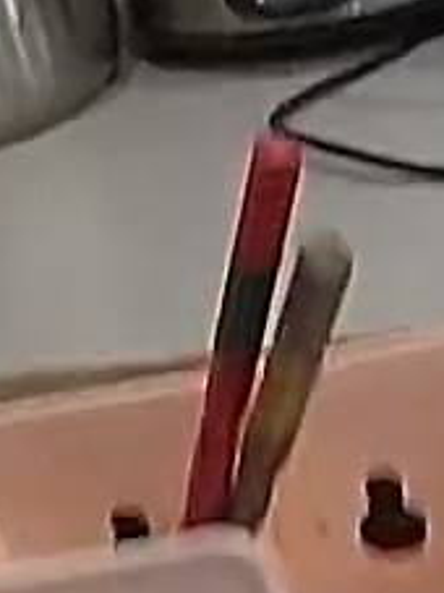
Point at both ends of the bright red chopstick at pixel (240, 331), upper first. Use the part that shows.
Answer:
(282, 133) and (198, 528)
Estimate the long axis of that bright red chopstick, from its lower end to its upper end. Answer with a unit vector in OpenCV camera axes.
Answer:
x=0.16, y=-0.81, z=-0.57
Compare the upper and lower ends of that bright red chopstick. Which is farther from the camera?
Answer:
lower
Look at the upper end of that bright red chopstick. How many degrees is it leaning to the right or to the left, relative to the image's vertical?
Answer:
right by 12 degrees
